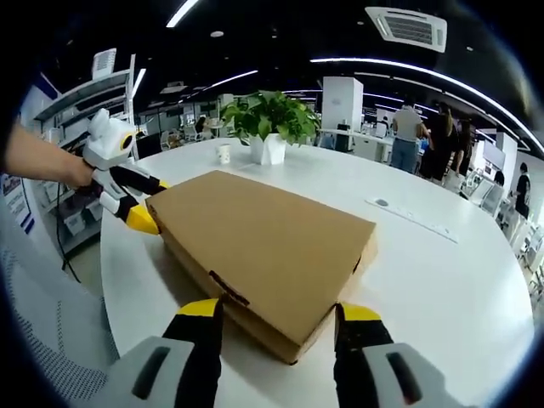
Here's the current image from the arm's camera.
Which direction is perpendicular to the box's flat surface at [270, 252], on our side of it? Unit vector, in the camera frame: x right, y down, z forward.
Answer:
(-0.03, -0.87, -0.49)
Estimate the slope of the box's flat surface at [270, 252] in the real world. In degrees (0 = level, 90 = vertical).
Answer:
2°.
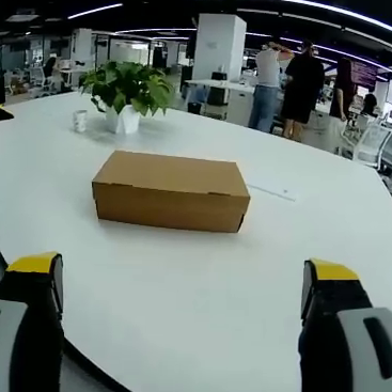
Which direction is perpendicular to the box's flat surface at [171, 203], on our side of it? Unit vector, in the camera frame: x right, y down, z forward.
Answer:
(0.02, 0.58, -0.82)
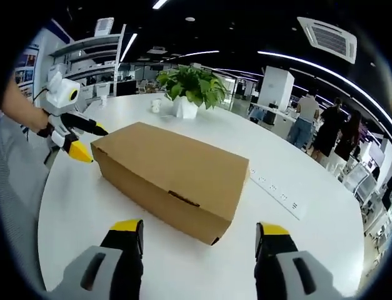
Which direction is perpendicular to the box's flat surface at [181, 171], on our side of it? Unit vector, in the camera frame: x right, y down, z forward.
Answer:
(0.15, -0.86, -0.49)
